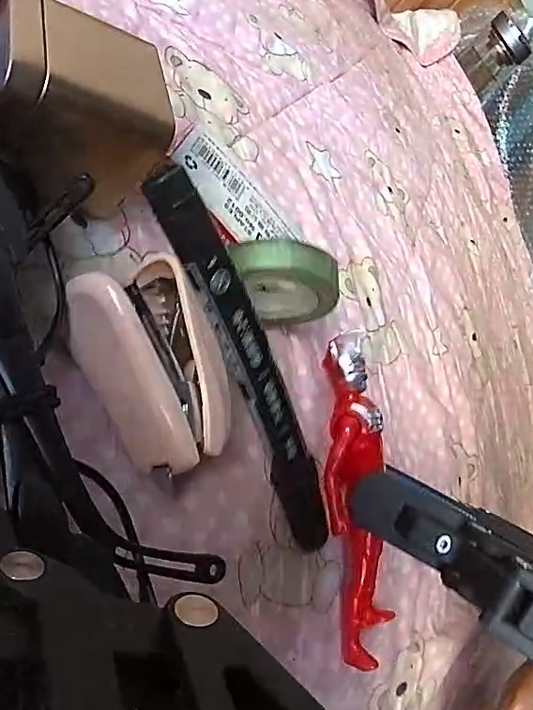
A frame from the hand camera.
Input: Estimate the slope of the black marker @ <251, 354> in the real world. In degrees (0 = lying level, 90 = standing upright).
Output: 7 degrees
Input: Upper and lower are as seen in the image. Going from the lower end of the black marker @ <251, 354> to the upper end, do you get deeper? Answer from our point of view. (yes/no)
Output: no
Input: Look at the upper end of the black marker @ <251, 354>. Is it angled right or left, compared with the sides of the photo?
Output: left
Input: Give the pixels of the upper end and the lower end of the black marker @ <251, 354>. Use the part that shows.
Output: <158, 168> and <316, 550>
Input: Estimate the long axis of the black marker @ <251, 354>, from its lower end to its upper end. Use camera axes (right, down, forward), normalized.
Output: [-0.41, -0.89, -0.22]
